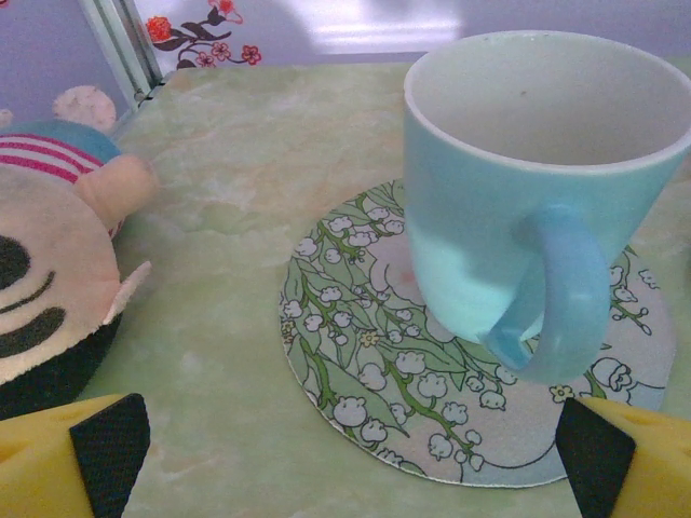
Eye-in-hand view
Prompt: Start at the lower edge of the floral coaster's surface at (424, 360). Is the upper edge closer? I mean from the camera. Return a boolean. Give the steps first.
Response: Normal (right, down, forward): x=-0.08, y=-0.67, z=-0.74
Result: False

